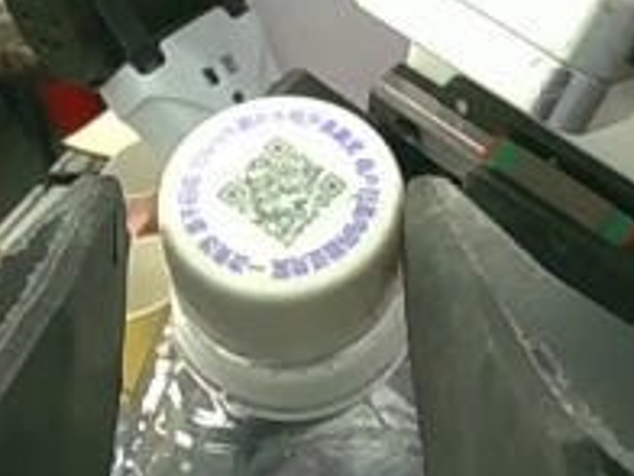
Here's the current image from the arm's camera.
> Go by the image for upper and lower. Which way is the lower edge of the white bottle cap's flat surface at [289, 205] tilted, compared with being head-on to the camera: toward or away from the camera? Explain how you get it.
Normal (right, down, forward): x=-0.05, y=-0.51, z=-0.86
Result: toward
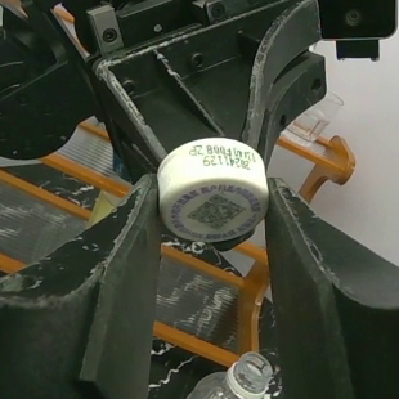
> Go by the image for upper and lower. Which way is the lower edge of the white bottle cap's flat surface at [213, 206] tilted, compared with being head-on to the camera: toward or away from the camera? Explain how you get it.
Normal (right, down, forward): x=0.05, y=0.80, z=-0.59
Result: away
